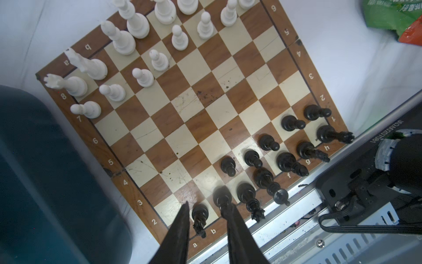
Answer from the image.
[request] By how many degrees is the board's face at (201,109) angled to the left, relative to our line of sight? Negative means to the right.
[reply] 0
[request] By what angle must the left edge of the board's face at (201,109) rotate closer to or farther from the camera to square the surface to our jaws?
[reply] Turn it 2 degrees farther from the camera.
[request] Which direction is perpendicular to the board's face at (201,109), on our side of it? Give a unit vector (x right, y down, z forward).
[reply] x=0.06, y=0.11, z=-0.99
